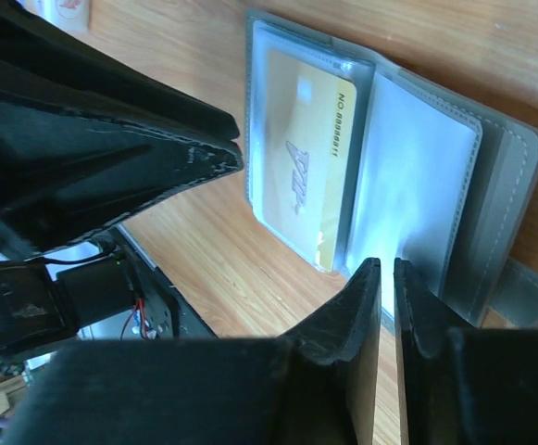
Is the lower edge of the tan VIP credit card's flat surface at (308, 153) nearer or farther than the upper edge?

Farther

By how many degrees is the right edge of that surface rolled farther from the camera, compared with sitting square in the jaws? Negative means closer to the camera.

-41

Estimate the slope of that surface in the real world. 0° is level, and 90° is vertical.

2°

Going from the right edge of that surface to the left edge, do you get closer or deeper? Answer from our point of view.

Deeper

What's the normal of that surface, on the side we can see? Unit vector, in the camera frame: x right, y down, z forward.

[-0.84, 0.28, -0.47]

